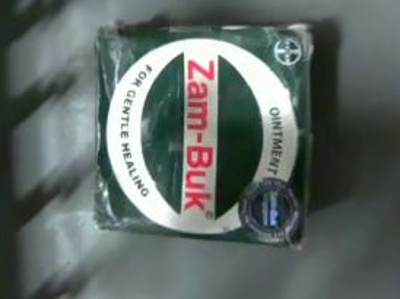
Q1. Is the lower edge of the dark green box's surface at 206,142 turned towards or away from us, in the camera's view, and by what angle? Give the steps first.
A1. Normal (right, down, forward): (-0.15, 0.18, -0.97)
Result: 9 degrees away

